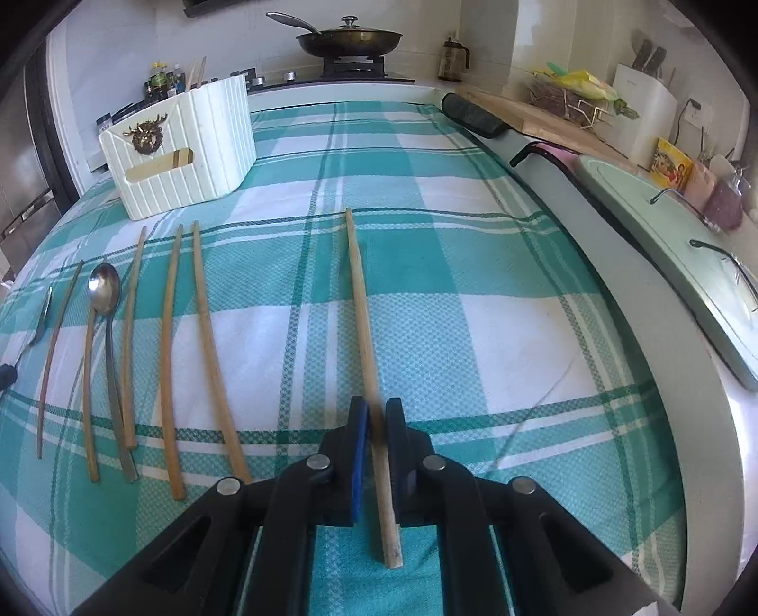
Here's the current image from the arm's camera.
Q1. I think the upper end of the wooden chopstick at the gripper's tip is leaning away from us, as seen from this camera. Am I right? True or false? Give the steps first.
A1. Ends: upper (349,208); lower (395,568)
Axis, lower to upper (right, down, forward): (-0.13, -0.74, 0.67)
Result: true

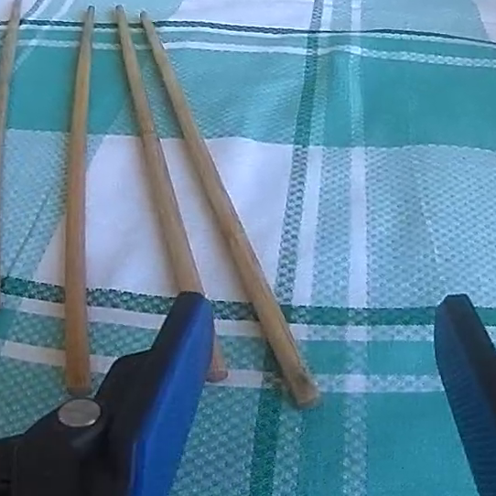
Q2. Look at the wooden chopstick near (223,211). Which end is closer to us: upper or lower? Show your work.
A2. Ends: lower (313,405); upper (144,12)
Axis, upper to lower (right, down, forward): (0.32, 0.71, -0.63)
Result: lower

